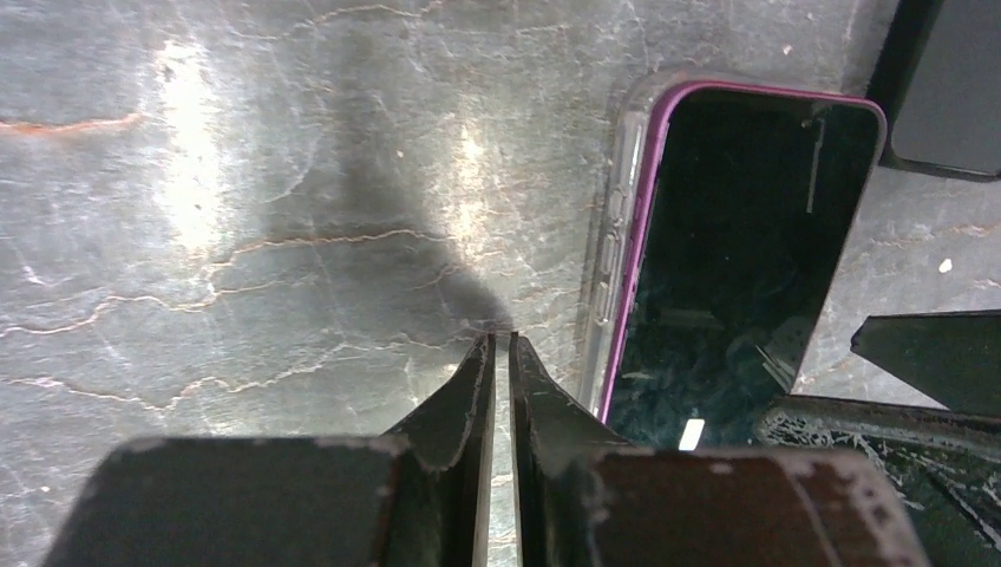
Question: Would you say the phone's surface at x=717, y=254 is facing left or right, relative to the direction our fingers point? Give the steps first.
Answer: Normal (right, down, forward): (0.21, 0.39, -0.90)
Fingers: (0.01, -0.77, 0.64)
Result: right

